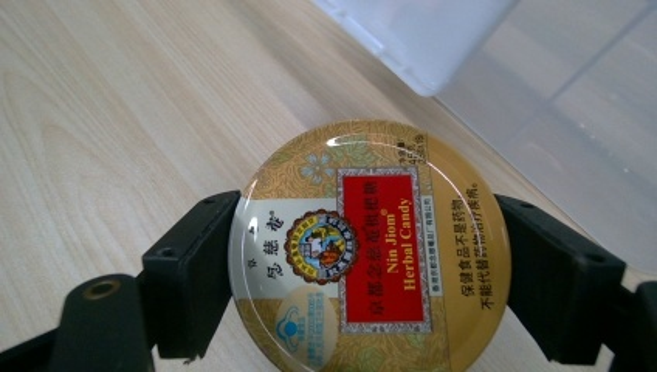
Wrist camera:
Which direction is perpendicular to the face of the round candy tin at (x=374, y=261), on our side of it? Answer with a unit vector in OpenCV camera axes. [-0.02, -0.23, -0.97]
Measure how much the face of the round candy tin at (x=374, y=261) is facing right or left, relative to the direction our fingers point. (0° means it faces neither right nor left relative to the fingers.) 2° left.
